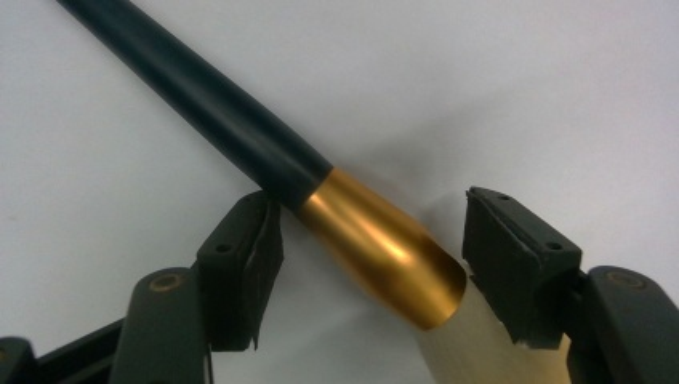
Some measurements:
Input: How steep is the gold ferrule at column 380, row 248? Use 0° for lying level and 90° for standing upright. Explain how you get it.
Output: Ends: right column 452, row 314; left column 315, row 188
Axis, left to right (right, down, forward): [0.74, 0.68, -0.03]
Up: [0.19, 0.14, -0.97]
Result: 15 degrees.
